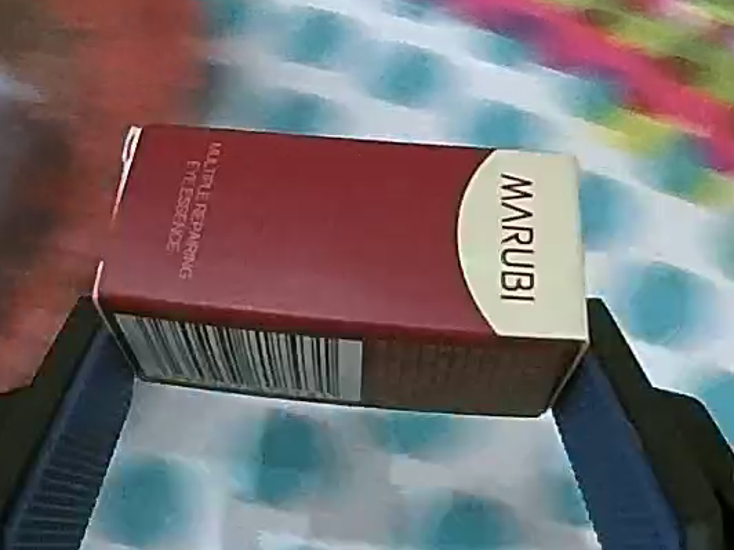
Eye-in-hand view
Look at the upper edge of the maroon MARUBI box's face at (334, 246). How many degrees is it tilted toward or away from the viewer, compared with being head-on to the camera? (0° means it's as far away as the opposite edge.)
26° away from the viewer.
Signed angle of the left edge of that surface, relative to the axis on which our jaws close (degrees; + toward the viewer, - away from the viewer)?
-1
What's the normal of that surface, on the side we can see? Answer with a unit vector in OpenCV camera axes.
(0.01, -0.41, -0.91)
